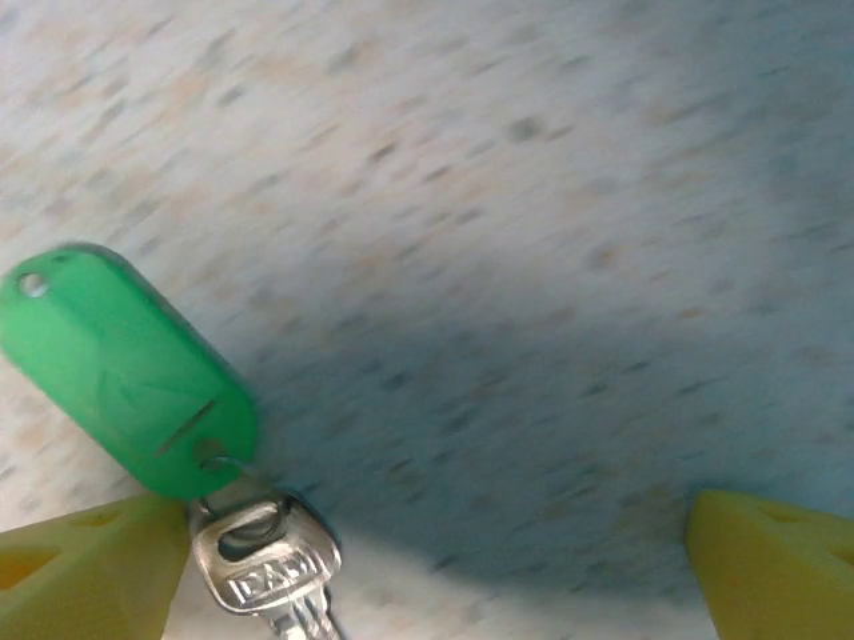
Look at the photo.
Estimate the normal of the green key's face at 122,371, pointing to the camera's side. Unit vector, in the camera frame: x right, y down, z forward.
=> (0.01, 0.13, -0.99)
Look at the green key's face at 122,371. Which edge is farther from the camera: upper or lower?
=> The lower edge
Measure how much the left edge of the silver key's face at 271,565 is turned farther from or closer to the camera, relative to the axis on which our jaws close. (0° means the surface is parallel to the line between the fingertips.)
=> 0°
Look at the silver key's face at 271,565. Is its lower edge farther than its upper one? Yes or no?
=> Yes
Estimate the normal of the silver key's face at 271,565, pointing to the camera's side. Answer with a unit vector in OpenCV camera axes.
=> (-0.01, 0.12, -0.99)
